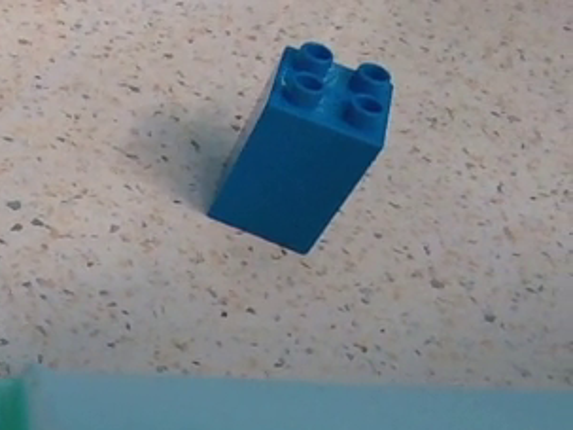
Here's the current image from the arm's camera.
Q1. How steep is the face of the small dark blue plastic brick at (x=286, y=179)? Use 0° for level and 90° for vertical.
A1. 89°

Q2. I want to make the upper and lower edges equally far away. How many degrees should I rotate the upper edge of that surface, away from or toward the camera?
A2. turn it away from the camera by 33°

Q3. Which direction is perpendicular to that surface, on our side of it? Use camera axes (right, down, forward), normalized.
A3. x=-0.12, y=0.58, z=-0.81

